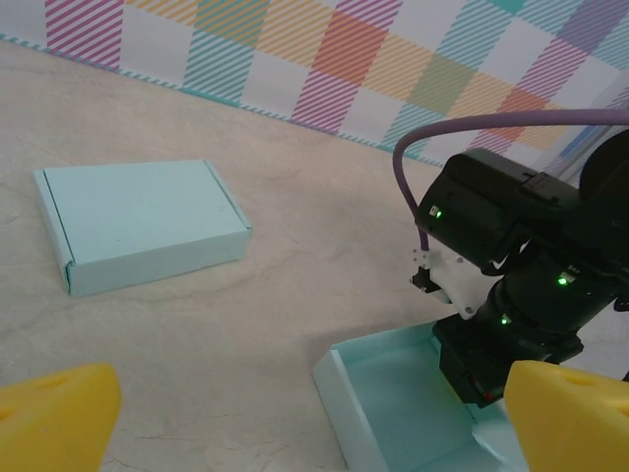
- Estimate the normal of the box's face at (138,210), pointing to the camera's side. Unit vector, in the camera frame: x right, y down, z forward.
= (0.39, -0.65, -0.65)
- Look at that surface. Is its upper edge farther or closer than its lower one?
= farther
